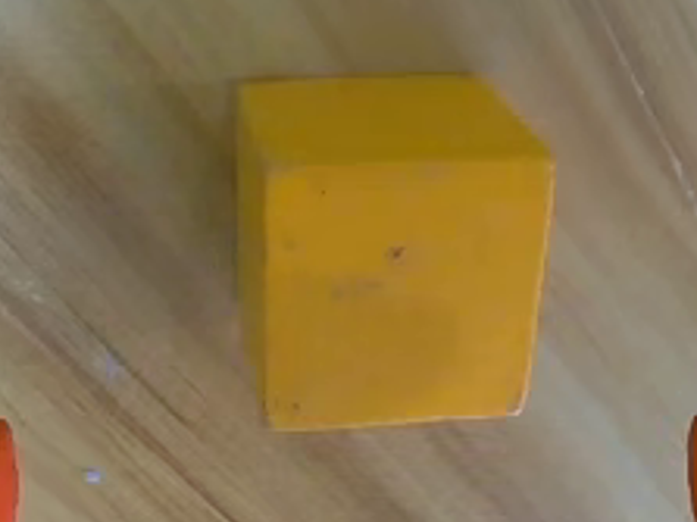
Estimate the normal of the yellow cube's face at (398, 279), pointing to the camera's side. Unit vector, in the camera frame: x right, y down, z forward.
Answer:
[0.20, 0.41, -0.89]
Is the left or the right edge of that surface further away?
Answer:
right
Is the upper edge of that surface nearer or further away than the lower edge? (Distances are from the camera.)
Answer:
nearer
